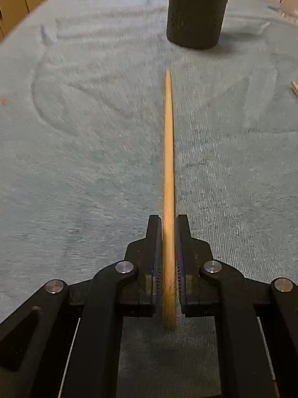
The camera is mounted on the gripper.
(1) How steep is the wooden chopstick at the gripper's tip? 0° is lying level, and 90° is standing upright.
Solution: 8 deg
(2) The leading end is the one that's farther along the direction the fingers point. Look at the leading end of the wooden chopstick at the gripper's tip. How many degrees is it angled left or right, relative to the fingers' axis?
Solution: 0 deg
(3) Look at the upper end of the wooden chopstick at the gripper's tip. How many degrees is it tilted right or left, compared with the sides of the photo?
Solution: 0 deg
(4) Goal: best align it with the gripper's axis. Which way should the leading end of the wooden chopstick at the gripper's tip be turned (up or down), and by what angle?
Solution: Turn it down by 35 deg
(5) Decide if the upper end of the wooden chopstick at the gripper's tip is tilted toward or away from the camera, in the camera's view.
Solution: Away
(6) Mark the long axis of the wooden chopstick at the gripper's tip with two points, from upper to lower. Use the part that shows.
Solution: (168, 68) and (168, 329)
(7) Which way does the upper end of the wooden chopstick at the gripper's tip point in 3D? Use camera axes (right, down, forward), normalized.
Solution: x=0.05, y=-0.86, z=0.50
